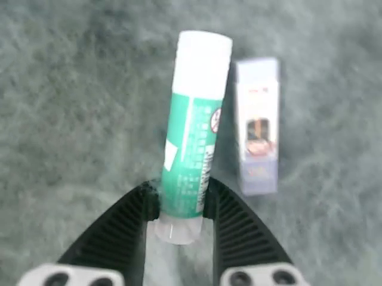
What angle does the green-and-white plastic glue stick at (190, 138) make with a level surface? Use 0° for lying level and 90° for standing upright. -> 1°.
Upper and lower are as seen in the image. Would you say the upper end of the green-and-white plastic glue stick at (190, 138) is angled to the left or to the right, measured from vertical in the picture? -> Right.
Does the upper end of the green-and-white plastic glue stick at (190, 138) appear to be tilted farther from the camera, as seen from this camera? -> No.
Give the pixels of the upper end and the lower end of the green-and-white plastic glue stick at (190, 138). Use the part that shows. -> (207, 31) and (174, 243)
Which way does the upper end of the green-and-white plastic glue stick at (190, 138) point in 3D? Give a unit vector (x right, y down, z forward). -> [0.15, -0.95, -0.28]
